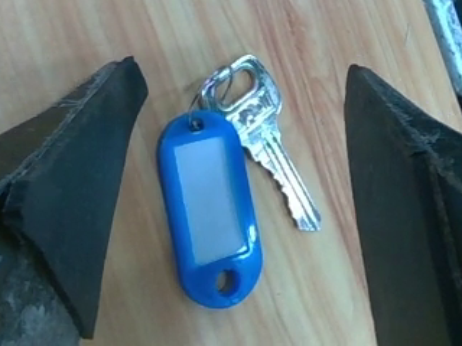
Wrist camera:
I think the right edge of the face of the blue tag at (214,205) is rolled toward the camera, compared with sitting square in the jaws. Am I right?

No.

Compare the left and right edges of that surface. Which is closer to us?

Left.

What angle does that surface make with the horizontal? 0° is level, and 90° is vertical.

5°.

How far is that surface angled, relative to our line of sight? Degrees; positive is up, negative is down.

-5

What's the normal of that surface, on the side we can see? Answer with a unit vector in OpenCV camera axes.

x=0.44, y=0.04, z=-0.90

